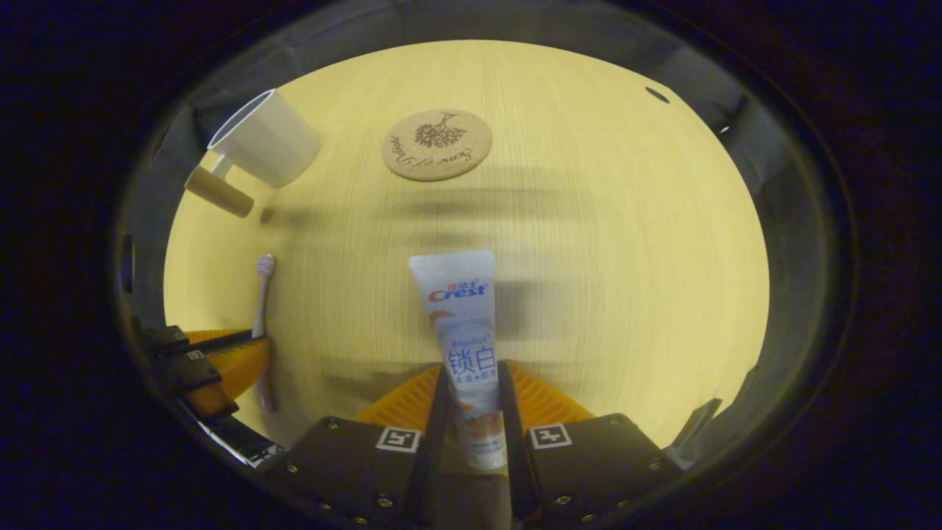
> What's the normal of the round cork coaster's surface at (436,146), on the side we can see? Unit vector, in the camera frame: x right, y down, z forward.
x=0.02, y=-0.14, z=-0.99
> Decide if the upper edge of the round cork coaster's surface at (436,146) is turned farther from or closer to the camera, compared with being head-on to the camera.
farther from the camera
